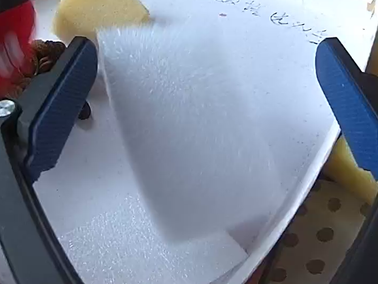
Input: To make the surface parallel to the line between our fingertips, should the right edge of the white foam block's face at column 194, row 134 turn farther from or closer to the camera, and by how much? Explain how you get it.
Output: Normal (right, down, forward): [0.02, -0.50, -0.87]
Line between the fingertips: [1.00, 0.01, -0.04]
Result: turn it 3 deg closer to the camera
